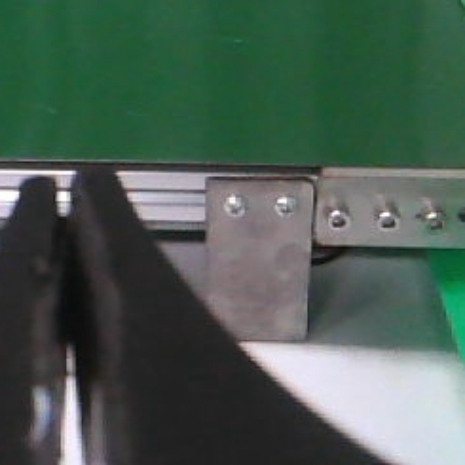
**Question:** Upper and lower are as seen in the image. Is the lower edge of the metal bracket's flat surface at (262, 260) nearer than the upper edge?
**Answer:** no

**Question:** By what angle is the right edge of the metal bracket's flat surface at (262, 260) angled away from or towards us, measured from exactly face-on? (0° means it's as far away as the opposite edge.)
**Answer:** 3° away from us

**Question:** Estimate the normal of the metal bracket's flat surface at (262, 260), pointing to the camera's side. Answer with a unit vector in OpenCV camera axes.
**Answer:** x=0.01, y=0.66, z=-0.75

